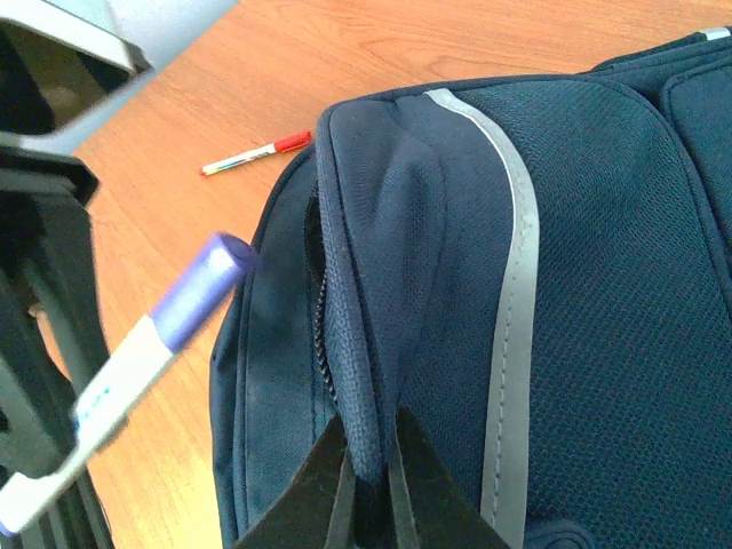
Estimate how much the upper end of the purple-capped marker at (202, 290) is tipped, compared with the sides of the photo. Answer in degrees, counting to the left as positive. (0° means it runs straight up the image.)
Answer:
-38
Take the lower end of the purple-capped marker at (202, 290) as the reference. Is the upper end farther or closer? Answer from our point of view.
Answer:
closer
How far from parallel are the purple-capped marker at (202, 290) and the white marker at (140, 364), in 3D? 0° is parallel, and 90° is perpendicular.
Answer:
3 degrees
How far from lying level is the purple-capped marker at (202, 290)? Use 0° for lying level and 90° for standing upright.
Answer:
19 degrees
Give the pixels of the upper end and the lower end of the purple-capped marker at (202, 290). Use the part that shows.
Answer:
(241, 240) and (160, 344)
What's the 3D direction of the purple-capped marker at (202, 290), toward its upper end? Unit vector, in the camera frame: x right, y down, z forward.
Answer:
(0.65, -0.70, -0.31)
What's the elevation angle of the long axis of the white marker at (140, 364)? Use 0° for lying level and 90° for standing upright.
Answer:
17 degrees
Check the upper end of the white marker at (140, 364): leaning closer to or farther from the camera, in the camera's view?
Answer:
closer to the camera
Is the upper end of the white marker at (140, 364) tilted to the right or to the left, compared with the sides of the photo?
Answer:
to the right
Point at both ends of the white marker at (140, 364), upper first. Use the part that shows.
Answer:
(237, 237) and (7, 536)
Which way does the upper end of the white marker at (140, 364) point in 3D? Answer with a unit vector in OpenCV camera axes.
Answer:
(0.65, -0.71, -0.27)
